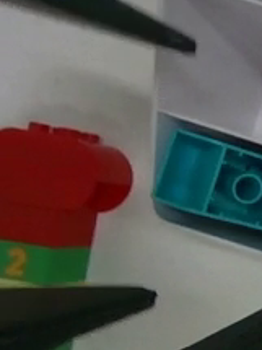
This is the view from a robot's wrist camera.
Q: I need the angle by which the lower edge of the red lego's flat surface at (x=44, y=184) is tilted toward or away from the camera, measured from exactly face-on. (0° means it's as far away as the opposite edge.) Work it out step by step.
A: Normal (right, down, forward): x=-0.51, y=-0.08, z=-0.86
Result: 5 deg toward the camera
